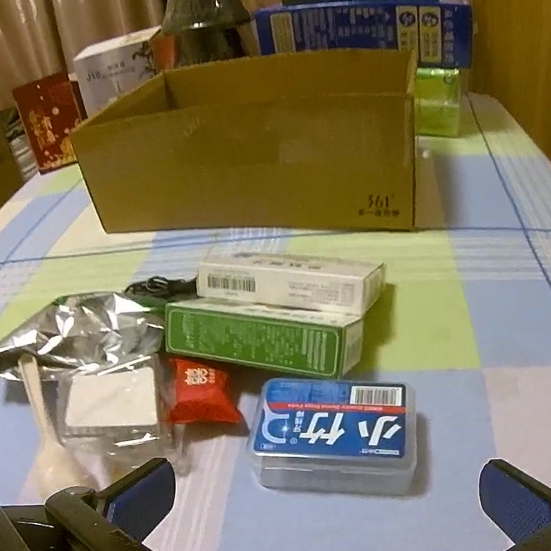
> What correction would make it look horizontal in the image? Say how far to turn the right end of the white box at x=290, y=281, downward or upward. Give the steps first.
Ends: right x=385, y=291; left x=196, y=273
Result: Turn it upward by 6 degrees.
